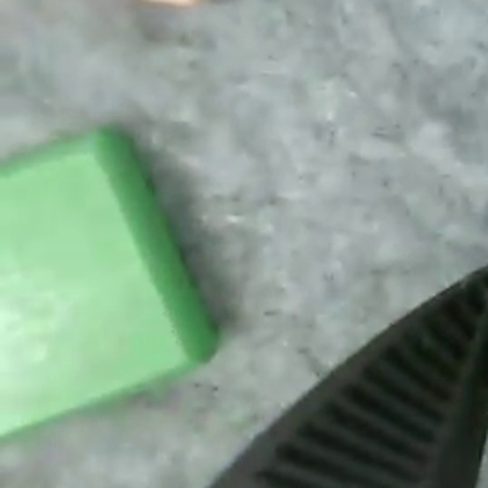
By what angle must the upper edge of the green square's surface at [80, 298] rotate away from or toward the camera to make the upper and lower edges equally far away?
Turn it 12° away from the camera.

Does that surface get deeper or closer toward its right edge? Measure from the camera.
Closer.

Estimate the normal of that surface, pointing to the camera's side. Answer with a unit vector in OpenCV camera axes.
(-0.23, 0.15, -0.96)

